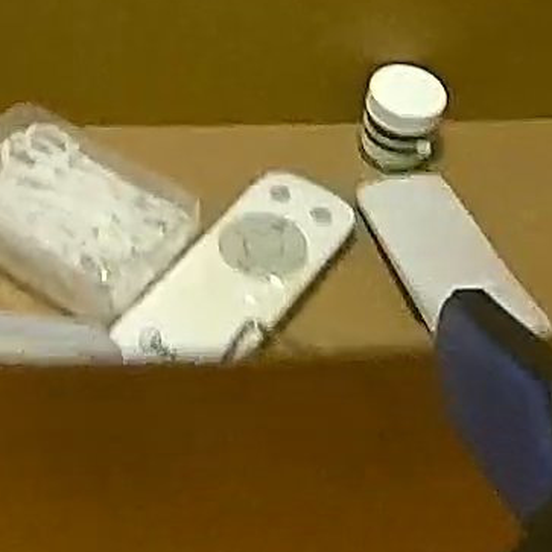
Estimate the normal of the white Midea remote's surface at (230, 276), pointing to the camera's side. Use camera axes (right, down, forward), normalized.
(0.17, -0.61, -0.77)
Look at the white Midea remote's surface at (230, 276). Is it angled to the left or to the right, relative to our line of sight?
To the right.
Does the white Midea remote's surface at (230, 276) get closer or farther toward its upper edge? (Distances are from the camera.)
Farther.
